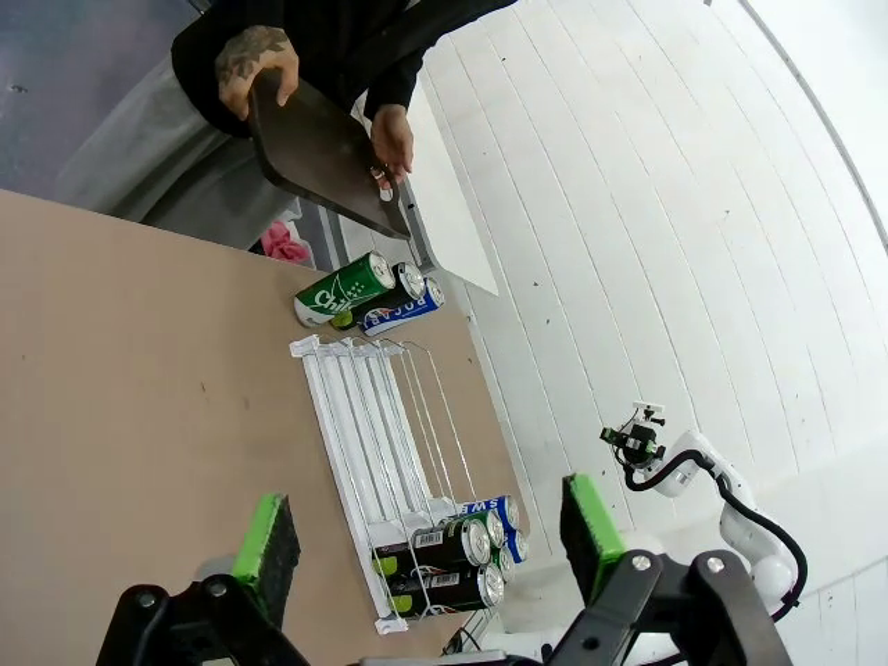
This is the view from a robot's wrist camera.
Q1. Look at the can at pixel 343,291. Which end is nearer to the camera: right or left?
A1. Right

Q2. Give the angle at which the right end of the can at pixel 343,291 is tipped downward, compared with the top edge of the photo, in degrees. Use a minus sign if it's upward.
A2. -29

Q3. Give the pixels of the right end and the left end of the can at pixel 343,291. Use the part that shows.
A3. 389,266 and 297,316

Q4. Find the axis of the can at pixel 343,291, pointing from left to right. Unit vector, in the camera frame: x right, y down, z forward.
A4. (0.85, -0.38, -0.35)

